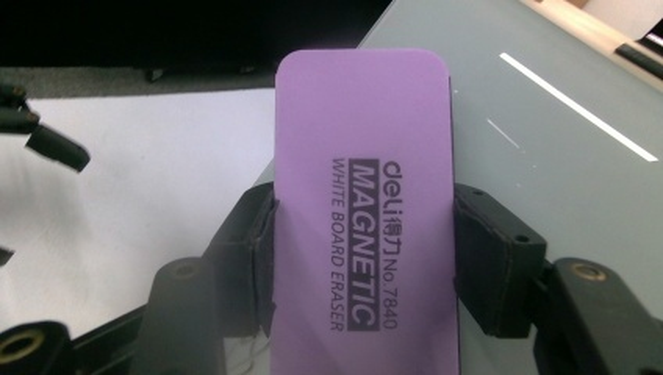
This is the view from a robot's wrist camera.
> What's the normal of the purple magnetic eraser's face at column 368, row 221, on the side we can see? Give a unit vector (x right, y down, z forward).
[-0.06, -0.07, -1.00]
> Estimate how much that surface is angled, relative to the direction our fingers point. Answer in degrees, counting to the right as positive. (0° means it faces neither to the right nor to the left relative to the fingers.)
-4
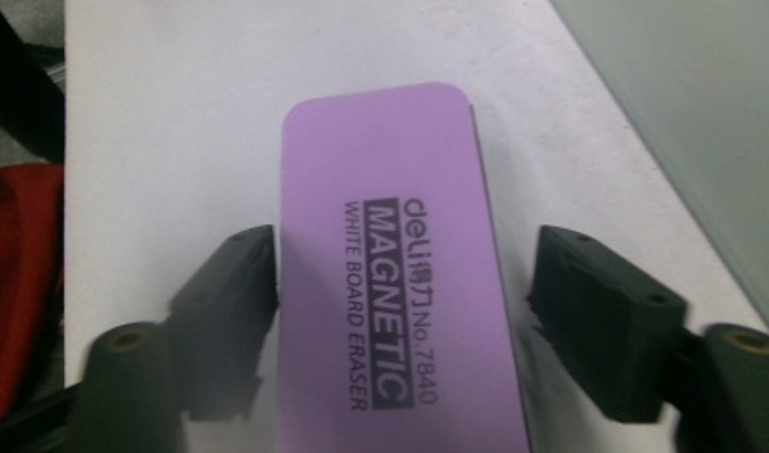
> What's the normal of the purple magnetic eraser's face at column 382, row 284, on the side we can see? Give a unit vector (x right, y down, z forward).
[-0.12, -0.36, -0.93]
